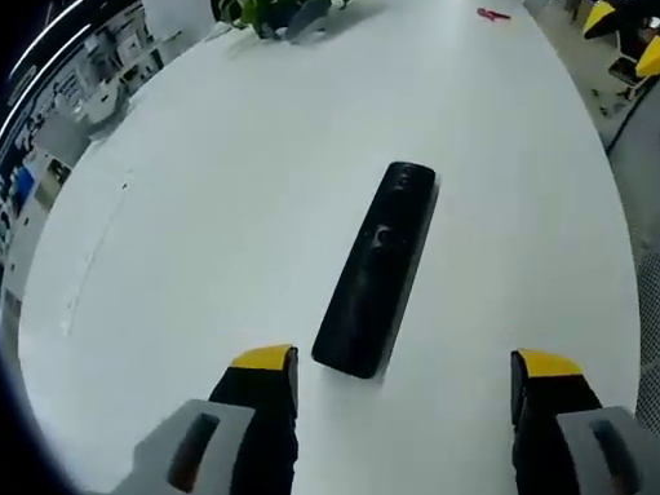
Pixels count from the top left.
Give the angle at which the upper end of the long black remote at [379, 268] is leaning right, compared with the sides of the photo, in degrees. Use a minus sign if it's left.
20
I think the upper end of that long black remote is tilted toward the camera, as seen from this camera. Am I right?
no
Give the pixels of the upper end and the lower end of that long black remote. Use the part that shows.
[418, 164] and [341, 371]
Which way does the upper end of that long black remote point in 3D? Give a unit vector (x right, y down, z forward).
(0.41, -0.86, 0.32)
